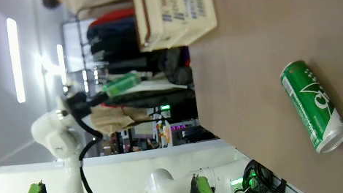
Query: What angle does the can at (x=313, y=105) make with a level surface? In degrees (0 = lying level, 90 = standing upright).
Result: 2 degrees
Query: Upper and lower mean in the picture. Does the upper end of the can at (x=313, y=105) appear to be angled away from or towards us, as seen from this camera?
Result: away
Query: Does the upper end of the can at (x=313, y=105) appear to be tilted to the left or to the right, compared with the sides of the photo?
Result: left
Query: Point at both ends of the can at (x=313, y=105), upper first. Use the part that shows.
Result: (x=288, y=64) and (x=334, y=148)
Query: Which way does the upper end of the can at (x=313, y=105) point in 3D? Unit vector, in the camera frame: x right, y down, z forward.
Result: [-0.18, -0.74, 0.65]
